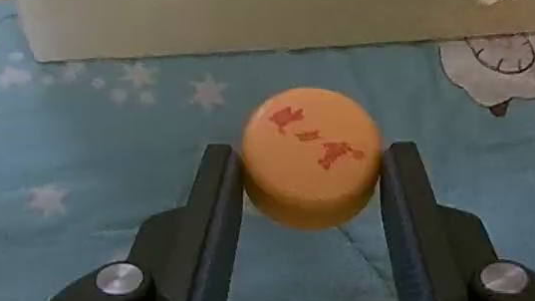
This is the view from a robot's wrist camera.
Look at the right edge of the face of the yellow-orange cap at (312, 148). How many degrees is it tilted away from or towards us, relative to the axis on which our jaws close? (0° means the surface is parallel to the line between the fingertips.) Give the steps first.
Normal (right, down, forward): x=0.03, y=-0.40, z=-0.91
Line between the fingertips: x=1.00, y=0.01, z=-0.06
Result: Away from us by 5 degrees.
